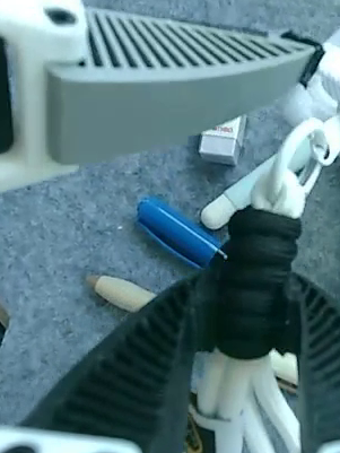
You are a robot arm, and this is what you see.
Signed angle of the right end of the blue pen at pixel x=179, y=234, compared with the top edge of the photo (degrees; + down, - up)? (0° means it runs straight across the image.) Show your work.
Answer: Ends: right x=220, y=263; left x=137, y=204
Result: 36
